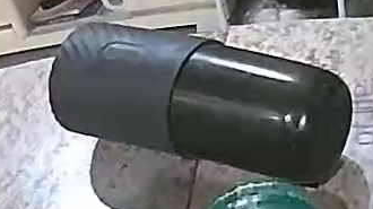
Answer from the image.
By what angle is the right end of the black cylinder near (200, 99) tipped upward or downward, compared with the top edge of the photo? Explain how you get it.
Ends: right (346, 140); left (52, 67)
Result: 14 degrees downward
